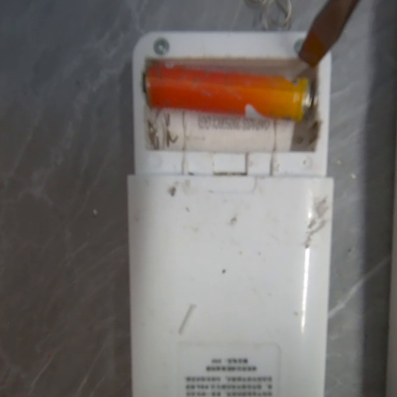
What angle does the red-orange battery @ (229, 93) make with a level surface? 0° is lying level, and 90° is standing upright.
6 degrees

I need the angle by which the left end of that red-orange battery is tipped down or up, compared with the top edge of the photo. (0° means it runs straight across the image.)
7 degrees up

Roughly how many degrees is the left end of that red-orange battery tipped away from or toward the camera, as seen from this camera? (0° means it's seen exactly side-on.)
5 degrees away from the camera

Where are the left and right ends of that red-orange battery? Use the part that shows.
(143, 82) and (313, 104)

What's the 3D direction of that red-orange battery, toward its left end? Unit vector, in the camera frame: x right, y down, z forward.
(-0.98, -0.12, 0.16)

